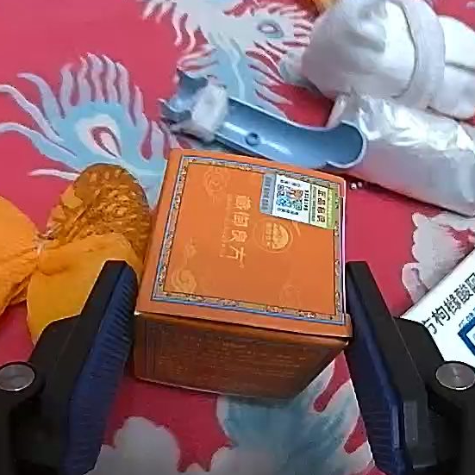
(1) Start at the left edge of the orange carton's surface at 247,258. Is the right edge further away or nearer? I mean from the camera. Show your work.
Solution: Normal (right, down, forward): x=0.11, y=-0.48, z=-0.87
Result: further away
